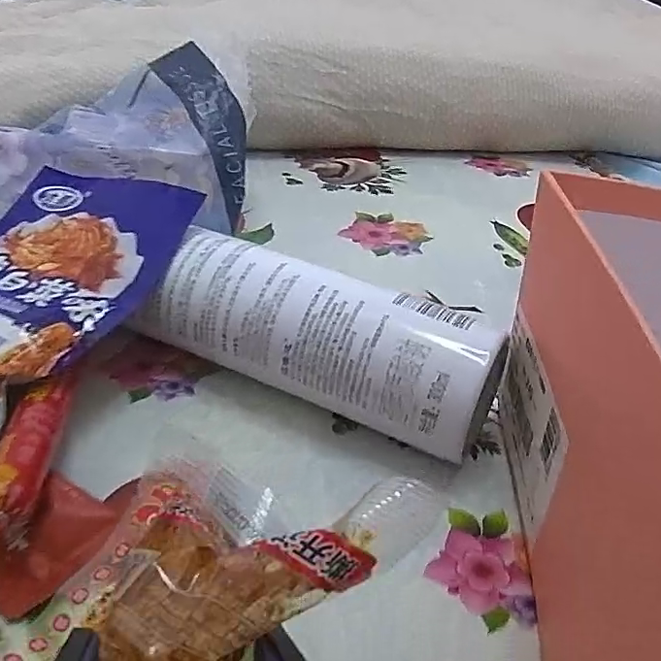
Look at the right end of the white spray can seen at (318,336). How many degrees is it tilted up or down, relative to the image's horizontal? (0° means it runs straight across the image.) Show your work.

Ends: right (484,410); left (148,269)
Result: down by 23 degrees

